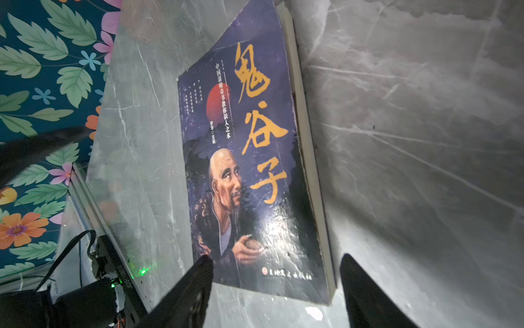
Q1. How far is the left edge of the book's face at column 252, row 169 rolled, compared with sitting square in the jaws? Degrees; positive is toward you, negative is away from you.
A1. -33

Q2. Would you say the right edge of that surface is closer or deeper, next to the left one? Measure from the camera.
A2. closer

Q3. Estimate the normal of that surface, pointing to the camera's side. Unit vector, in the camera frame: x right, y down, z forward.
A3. [-0.59, 0.02, -0.81]

